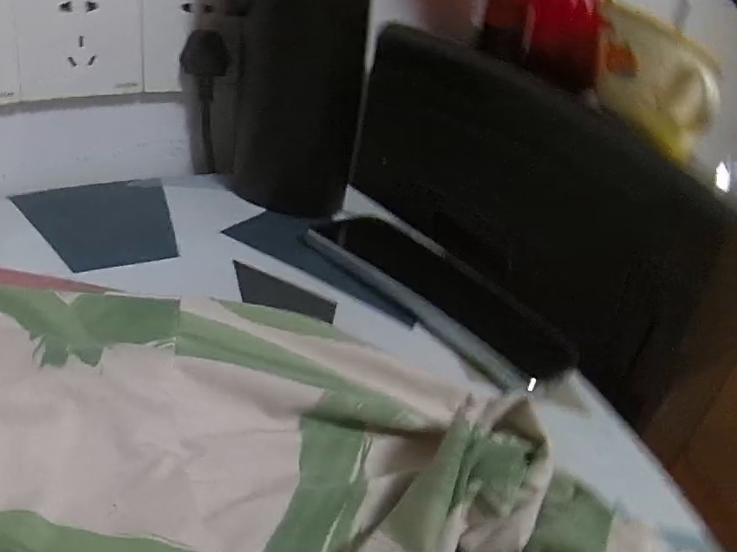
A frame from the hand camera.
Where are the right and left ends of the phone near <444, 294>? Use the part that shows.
<565, 387> and <314, 214>
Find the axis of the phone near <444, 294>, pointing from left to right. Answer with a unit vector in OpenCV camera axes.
(0.77, 0.46, -0.45)
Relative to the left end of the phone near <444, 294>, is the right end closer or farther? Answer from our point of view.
Closer
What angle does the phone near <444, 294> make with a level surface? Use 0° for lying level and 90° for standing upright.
1°
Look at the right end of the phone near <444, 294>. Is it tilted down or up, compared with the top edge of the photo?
Down
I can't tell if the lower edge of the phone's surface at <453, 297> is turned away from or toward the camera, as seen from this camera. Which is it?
Toward
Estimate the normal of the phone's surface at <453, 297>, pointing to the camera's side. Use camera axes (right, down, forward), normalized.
(0.25, -0.86, -0.44)
